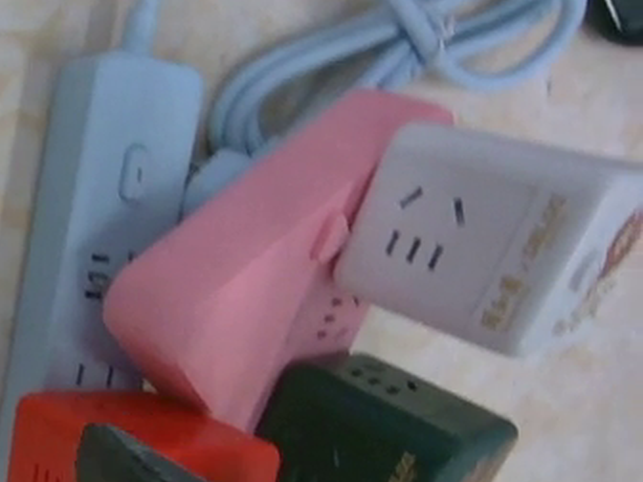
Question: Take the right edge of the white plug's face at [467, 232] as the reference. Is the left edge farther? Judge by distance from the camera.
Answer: yes

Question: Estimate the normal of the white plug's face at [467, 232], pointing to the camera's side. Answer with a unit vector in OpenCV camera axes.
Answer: x=-0.42, y=0.00, z=-0.91

